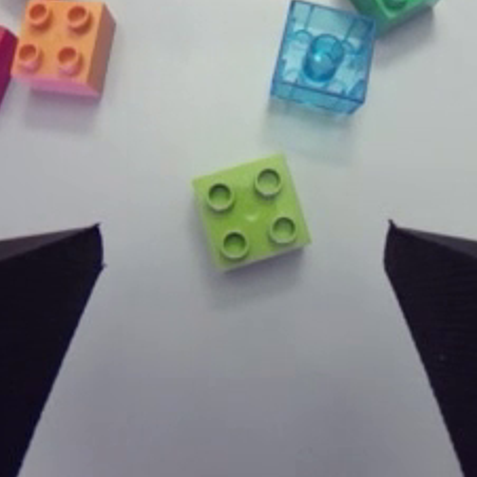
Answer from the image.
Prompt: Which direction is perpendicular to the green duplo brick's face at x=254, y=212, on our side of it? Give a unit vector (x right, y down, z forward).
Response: x=-0.04, y=0.04, z=-1.00

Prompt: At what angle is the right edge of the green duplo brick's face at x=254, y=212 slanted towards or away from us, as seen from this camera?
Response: 0 degrees

